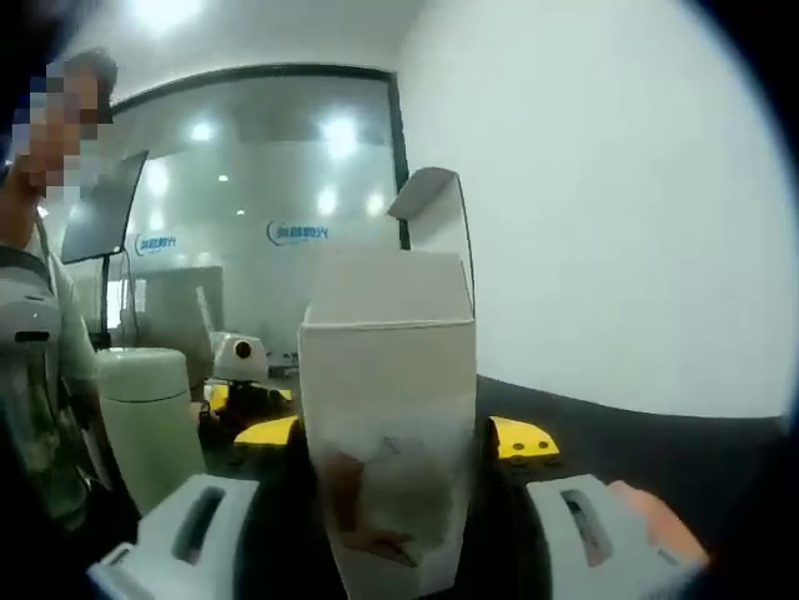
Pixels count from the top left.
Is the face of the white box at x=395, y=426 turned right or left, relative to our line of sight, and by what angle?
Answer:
7° right
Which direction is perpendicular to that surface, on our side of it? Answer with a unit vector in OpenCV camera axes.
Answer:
x=0.12, y=-0.06, z=-0.99
